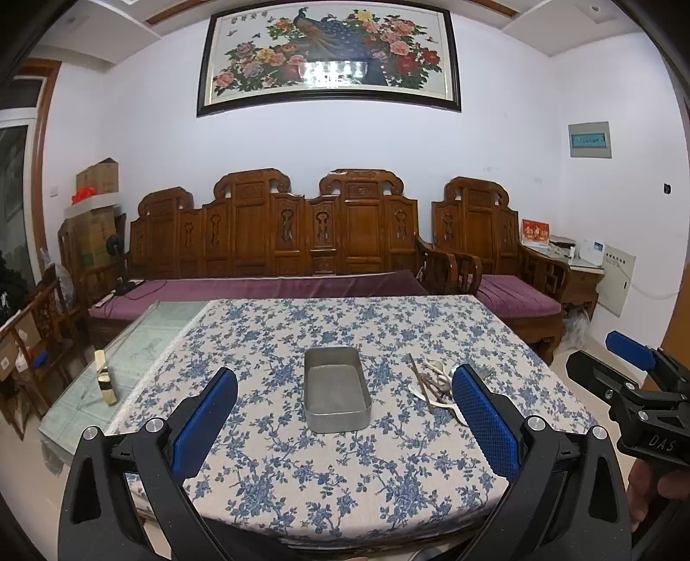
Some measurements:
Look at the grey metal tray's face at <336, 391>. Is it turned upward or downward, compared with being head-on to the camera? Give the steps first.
Normal (right, down, forward): x=0.01, y=-0.94, z=-0.35
Result: up
